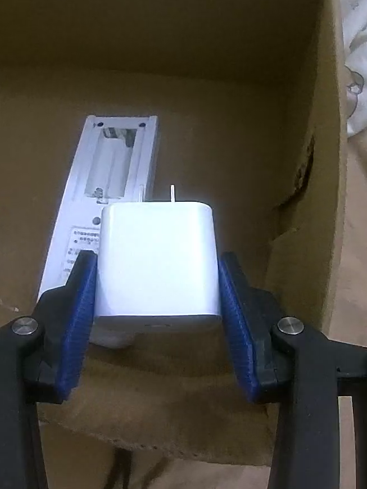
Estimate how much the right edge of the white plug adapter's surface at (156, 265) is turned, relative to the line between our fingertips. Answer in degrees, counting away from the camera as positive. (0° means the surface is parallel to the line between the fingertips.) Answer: -2
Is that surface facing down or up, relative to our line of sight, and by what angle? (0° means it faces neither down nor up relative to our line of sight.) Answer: 21 degrees up
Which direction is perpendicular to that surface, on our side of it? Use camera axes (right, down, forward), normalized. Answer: (0.04, -0.41, -0.91)
